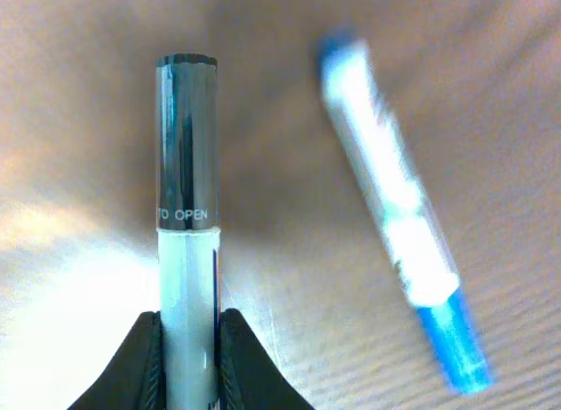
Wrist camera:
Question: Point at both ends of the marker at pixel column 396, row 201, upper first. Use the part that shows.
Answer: column 326, row 38 and column 478, row 392

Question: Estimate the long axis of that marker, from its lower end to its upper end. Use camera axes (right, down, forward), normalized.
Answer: x=-0.38, y=-0.92, z=-0.07

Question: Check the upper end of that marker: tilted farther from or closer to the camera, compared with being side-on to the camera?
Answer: Closer

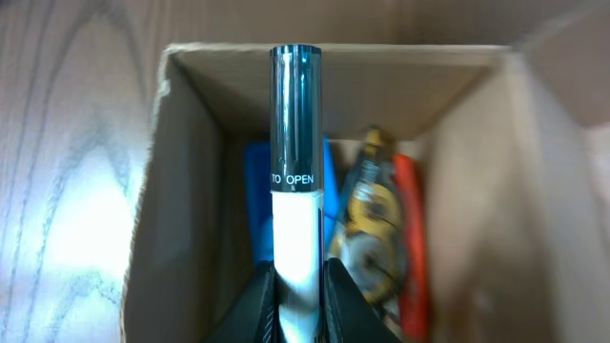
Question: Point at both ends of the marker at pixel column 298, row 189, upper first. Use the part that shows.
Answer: column 299, row 45 and column 297, row 342

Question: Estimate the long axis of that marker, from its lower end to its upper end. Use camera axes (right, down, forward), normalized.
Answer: x=0.01, y=-1.00, z=-0.05

